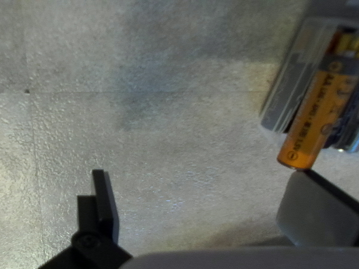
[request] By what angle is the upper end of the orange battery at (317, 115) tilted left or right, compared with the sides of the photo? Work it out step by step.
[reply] Ends: upper (347, 57); lower (291, 167)
Result: Right by 27 degrees
